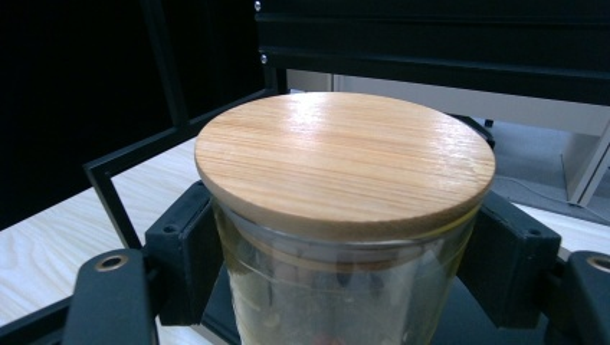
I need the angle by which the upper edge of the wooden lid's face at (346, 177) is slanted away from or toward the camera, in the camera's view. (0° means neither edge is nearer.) away by 55 degrees
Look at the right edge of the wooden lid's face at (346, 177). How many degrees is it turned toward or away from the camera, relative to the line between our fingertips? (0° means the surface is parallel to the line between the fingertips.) 0 degrees
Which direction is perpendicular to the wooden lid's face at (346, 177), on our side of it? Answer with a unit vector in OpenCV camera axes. (0.00, -0.82, -0.57)
